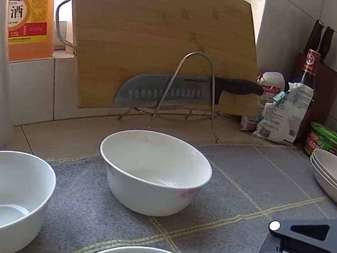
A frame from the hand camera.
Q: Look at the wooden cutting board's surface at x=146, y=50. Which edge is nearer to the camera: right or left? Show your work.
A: Normal (right, down, forward): (0.58, 0.04, -0.82)
Result: Left.
